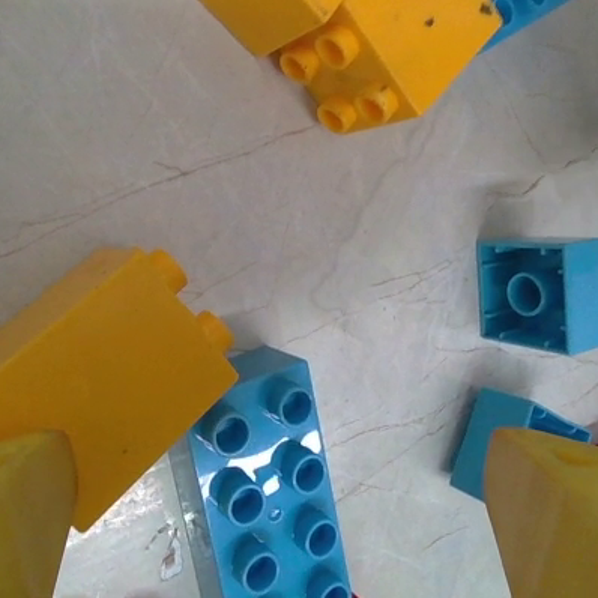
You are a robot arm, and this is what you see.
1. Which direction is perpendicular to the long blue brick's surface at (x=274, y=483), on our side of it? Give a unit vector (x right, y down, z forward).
x=0.52, y=0.09, z=-0.85
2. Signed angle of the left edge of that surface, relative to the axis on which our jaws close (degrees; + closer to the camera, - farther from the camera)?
29
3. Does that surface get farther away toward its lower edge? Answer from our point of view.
yes
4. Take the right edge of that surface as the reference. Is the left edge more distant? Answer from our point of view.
no
